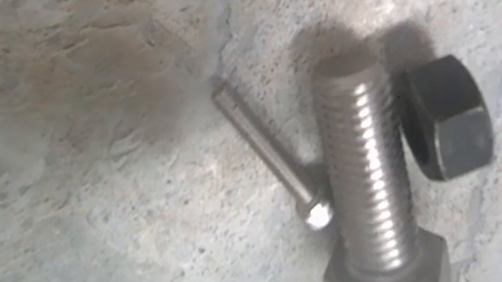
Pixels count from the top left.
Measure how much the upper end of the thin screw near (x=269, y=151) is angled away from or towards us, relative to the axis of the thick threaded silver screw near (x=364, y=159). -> 1 deg away
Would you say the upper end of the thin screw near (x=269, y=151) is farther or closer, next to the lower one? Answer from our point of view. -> closer
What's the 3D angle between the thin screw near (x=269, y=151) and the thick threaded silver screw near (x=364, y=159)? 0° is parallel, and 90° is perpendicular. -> 26 deg
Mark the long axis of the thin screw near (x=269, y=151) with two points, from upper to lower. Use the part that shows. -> (x=211, y=83) and (x=330, y=222)
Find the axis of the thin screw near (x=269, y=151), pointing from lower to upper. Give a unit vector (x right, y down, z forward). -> x=-0.63, y=-0.67, z=-0.39
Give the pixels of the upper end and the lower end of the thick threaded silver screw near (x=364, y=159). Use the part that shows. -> (x=344, y=51) and (x=386, y=277)
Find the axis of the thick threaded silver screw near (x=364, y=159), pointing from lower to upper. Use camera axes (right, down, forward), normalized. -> x=-0.23, y=-0.88, z=-0.42
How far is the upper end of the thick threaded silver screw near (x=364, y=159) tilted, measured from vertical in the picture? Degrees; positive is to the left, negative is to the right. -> 11
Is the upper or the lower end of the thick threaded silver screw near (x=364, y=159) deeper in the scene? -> lower
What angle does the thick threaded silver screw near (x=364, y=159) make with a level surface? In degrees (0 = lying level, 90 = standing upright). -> 6 deg
